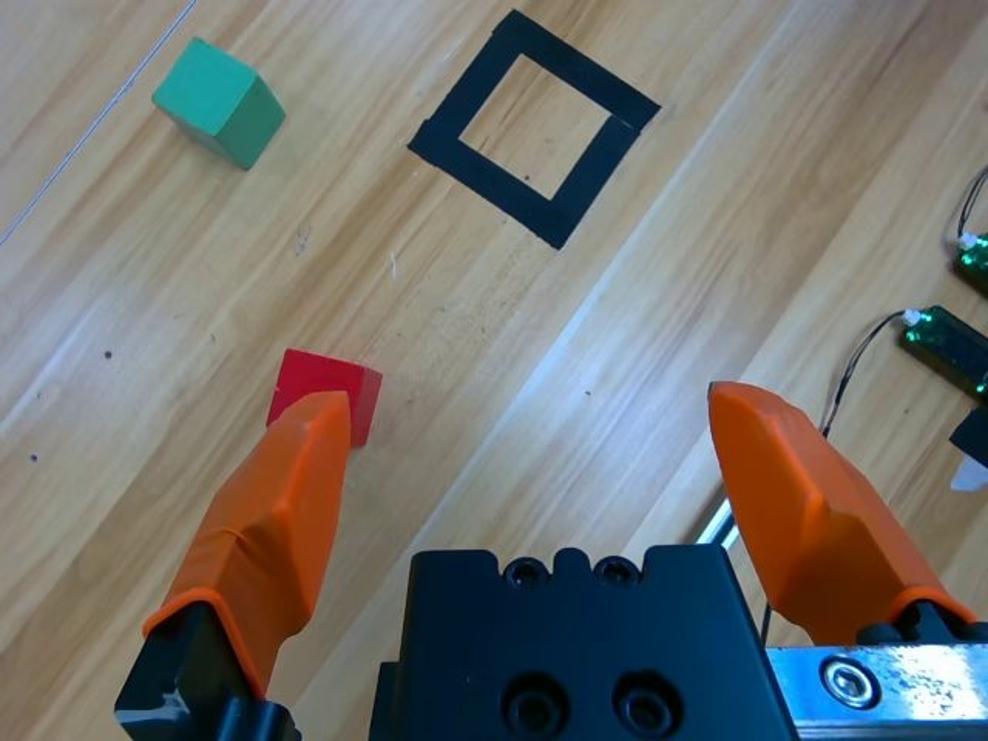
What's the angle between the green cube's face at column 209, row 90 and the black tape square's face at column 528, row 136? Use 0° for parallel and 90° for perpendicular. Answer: 1 degree.
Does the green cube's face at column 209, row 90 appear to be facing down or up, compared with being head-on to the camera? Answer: Up.
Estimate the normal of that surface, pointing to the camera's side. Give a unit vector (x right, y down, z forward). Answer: (-0.02, -0.09, -1.00)
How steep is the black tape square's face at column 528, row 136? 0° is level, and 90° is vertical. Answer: 0 degrees.
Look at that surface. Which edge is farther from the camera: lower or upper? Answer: Upper.
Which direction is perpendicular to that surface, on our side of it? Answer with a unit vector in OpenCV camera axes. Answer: (-0.01, -0.10, -0.99)
